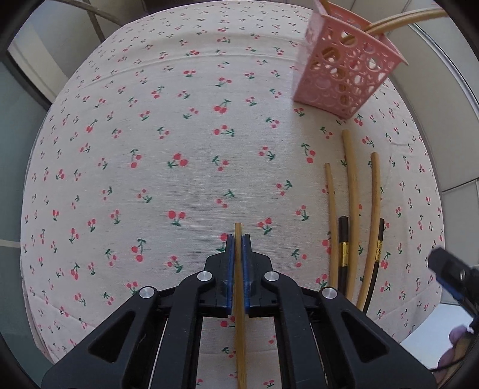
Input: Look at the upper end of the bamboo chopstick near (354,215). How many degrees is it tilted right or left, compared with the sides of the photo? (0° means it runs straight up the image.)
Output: left by 1°
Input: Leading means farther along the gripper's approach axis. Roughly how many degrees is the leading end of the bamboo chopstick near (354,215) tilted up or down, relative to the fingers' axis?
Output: up by 61°
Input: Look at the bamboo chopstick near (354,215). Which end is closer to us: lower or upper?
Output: the lower end
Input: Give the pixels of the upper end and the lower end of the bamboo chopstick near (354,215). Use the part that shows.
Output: (345,129) and (347,300)
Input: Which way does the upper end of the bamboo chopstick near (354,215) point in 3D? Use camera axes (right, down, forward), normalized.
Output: x=0.10, y=-0.96, z=0.25
